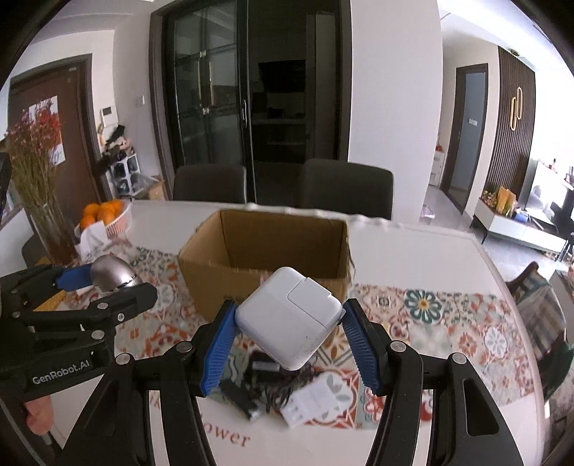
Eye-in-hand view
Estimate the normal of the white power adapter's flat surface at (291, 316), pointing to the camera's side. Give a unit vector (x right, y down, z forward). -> [0.04, -0.57, -0.82]
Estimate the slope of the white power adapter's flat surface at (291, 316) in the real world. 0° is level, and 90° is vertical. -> 22 deg
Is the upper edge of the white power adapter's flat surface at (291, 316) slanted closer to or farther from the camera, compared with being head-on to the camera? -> farther
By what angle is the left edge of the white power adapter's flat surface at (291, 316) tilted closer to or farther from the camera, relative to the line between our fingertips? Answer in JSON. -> {"direction": "closer", "degrees": 3}
